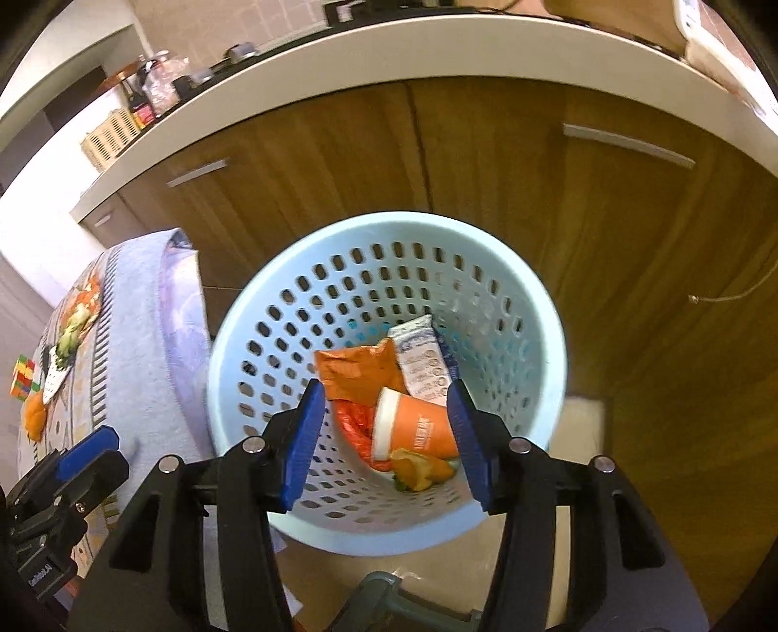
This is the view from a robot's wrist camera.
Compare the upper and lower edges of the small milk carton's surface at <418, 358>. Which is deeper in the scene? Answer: the lower edge
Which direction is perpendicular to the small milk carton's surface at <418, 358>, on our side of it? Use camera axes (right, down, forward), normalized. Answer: x=-0.05, y=0.28, z=-0.96
